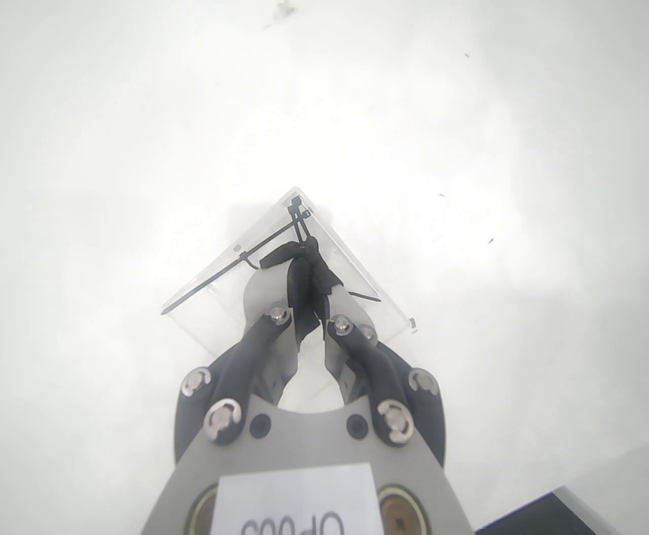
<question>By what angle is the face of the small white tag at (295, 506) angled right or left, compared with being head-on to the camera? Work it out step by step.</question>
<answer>Normal (right, down, forward): [0.00, -0.89, -0.46]
Result: 4° left</answer>
